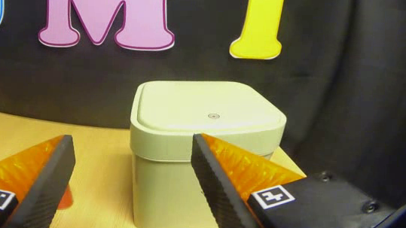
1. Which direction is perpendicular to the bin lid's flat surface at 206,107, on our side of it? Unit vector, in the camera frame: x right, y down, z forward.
[0.07, -0.89, -0.44]
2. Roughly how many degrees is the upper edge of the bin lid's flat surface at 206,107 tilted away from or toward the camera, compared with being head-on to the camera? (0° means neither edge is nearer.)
away by 65°
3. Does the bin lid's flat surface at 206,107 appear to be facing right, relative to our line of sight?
yes
